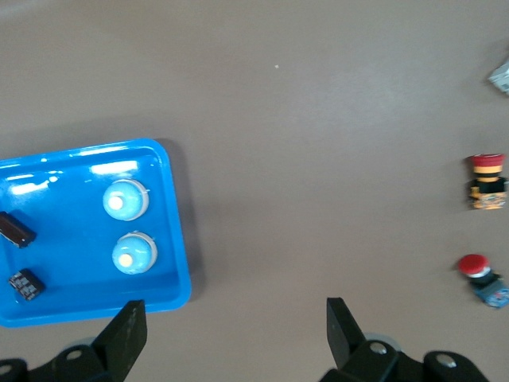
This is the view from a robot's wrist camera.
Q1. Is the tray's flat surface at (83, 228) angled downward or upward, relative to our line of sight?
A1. down

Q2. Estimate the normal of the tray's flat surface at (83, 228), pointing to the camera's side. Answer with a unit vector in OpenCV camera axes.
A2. [-0.05, 0.13, -0.99]

